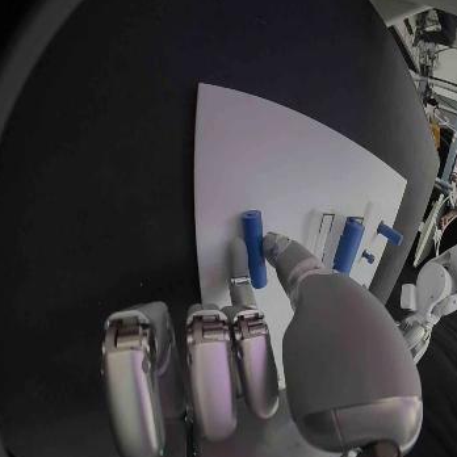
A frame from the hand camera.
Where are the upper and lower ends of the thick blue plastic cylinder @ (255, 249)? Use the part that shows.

(250, 210) and (260, 288)

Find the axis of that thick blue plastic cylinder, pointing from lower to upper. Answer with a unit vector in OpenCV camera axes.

[-0.21, -0.91, -0.35]

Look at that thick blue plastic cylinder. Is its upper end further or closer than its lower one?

closer

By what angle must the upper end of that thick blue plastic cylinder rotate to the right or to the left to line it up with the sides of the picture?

turn it 7 degrees right

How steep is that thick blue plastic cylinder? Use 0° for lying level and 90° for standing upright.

6 degrees

